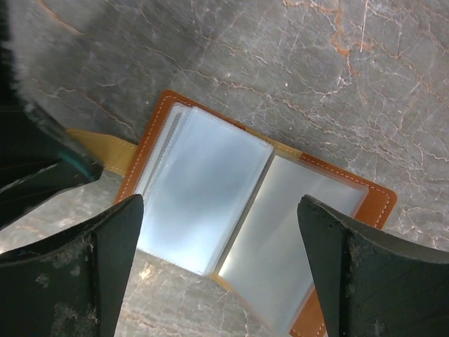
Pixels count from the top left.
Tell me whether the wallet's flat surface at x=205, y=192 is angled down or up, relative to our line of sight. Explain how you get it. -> Normal (right, down, forward): x=0.11, y=0.13, z=-0.99
Result: Down
